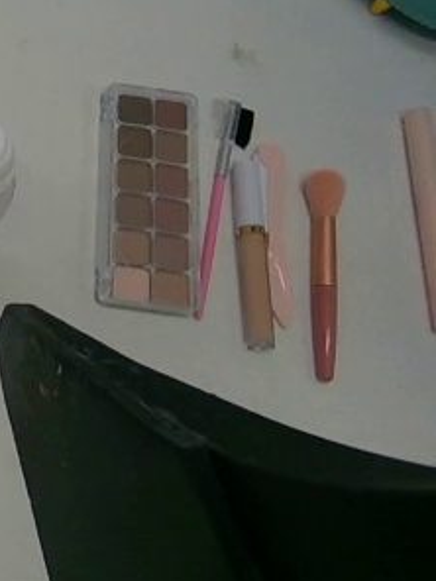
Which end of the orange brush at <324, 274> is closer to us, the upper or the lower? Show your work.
Ends: lower <323, 381>; upper <323, 169>
Axis, upper to lower (right, down, forward): x=-0.05, y=0.95, z=-0.31
Result: lower
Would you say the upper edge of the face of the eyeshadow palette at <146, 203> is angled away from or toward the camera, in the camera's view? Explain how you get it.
Normal (right, down, forward): x=0.44, y=-0.25, z=-0.86
Result: away
